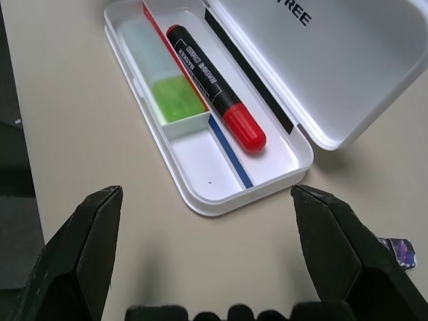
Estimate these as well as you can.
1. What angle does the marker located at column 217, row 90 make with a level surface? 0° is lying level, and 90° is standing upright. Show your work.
Ends: upper column 170, row 26; lower column 260, row 150
Axis, lower to upper (right, down, forward): (-0.49, -0.78, 0.38)
Up: (0.15, -0.54, -0.83)
Result: 1 degree
